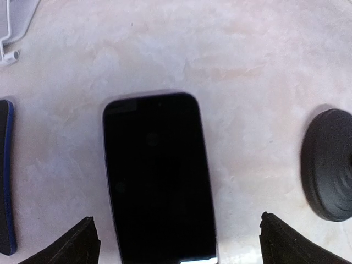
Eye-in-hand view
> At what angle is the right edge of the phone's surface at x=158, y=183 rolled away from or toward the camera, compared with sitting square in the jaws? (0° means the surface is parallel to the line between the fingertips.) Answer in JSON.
{"direction": "away", "degrees": 4}
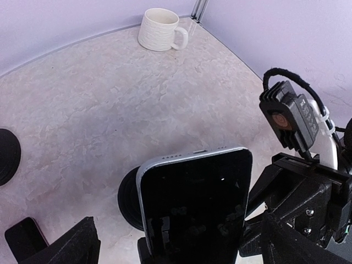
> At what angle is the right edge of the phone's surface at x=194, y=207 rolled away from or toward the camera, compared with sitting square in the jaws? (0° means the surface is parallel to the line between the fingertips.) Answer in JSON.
{"direction": "away", "degrees": 16}
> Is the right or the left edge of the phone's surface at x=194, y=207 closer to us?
left
